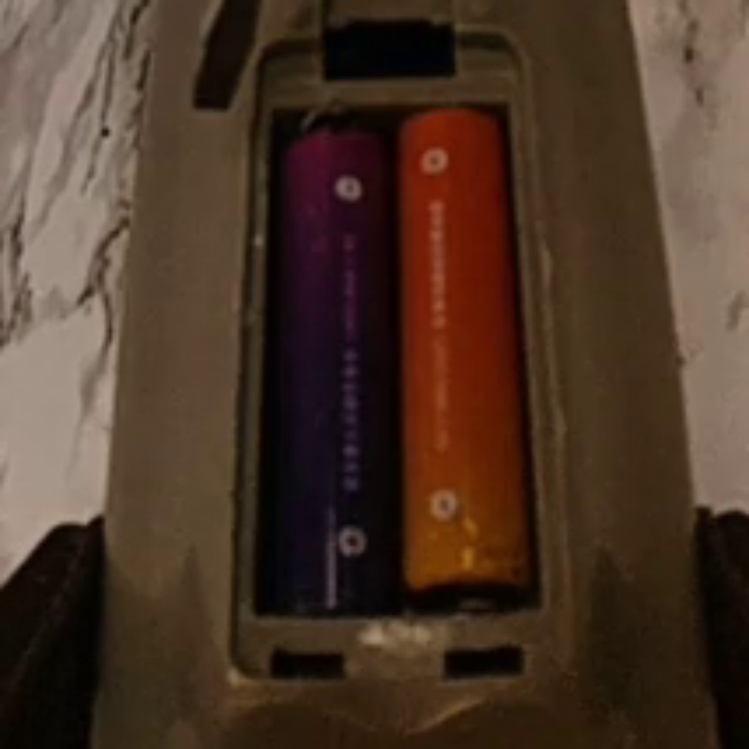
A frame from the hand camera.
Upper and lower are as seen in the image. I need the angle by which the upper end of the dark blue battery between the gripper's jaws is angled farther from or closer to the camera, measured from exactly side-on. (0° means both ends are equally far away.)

farther by 19°

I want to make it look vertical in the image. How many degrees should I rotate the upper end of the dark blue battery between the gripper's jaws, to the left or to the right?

turn it left by 1°

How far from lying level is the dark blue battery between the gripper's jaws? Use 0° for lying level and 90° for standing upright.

4°

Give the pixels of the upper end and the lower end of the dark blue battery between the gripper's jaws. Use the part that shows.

x=337, y=127 and x=332, y=615

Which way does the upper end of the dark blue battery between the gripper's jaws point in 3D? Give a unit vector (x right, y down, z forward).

x=0.00, y=-0.95, z=0.31

